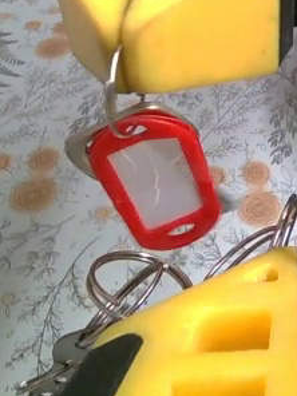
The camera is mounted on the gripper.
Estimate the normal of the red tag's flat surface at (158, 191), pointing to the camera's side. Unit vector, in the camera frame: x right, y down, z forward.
x=0.07, y=0.73, z=-0.68
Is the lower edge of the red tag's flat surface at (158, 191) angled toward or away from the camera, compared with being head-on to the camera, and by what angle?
away by 47 degrees
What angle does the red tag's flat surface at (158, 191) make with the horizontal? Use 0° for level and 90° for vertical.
84 degrees
